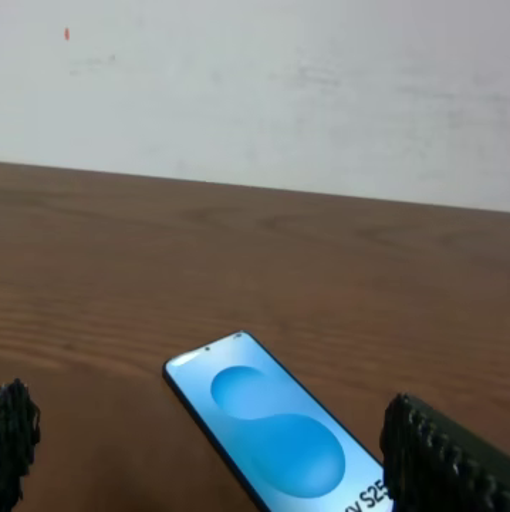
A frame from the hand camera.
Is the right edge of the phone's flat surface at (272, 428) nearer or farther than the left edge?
Farther

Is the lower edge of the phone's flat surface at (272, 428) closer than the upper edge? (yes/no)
Yes

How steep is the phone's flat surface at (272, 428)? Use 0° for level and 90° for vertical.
1 deg

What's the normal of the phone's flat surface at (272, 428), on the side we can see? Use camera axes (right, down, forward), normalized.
[0.11, -0.84, -0.53]

